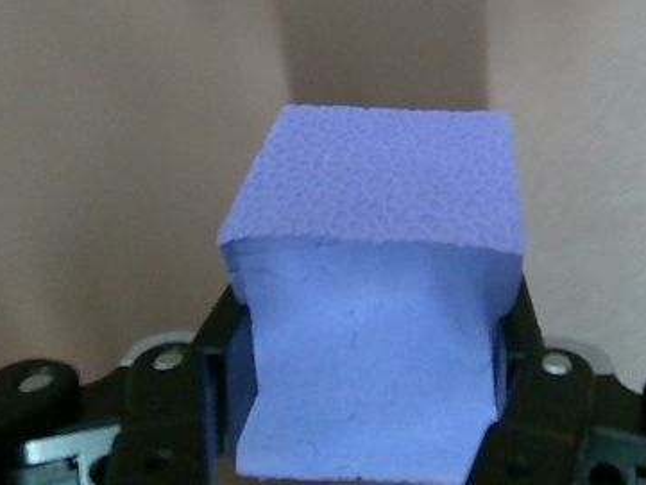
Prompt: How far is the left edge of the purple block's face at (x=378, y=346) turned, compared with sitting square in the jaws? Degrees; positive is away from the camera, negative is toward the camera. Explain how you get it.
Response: Normal (right, down, forward): x=-0.16, y=0.53, z=-0.83
Line between the fingertips: x=0.99, y=0.00, z=-0.15
Result: 2

